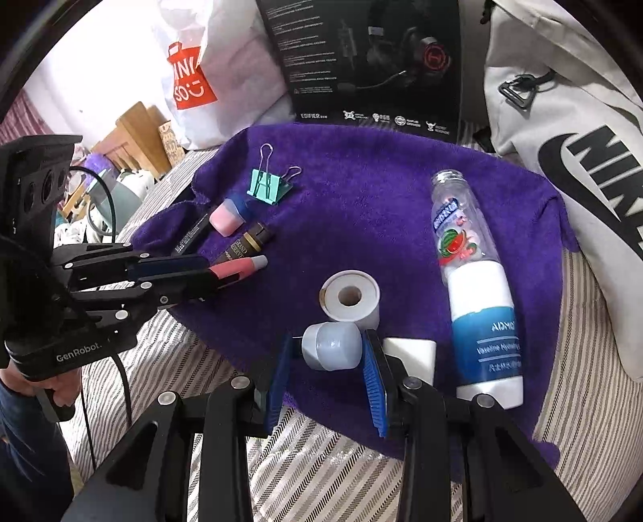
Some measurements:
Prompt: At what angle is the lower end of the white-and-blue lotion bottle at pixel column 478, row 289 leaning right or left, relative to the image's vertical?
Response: right by 12 degrees

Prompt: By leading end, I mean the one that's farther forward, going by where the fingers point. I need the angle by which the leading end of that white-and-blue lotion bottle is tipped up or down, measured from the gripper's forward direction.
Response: up by 46 degrees

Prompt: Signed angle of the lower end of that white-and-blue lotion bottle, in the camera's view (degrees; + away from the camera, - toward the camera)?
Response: -29

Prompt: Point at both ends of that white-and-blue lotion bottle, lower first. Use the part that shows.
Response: column 492, row 412 and column 441, row 170

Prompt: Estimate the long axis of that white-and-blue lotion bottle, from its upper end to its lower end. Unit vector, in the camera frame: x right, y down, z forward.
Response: (-0.08, 0.84, -0.53)

